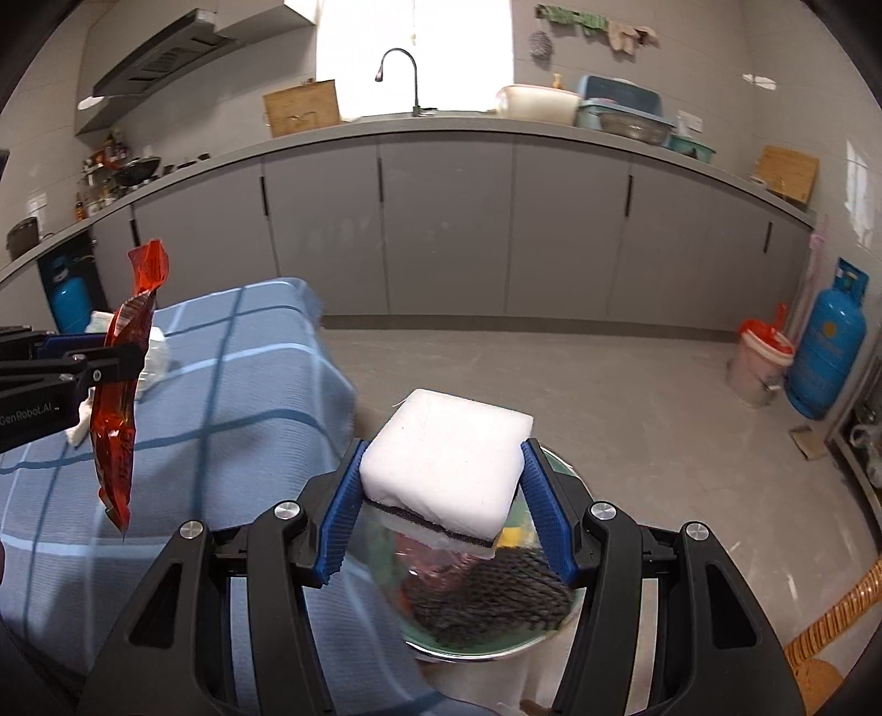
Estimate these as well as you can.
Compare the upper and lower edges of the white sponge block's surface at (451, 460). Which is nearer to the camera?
lower
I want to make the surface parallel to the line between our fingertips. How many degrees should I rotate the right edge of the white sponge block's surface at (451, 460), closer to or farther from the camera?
turn it 3 deg closer to the camera
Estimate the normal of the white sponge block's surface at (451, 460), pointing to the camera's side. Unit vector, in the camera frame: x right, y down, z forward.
(0.05, -0.85, -0.52)
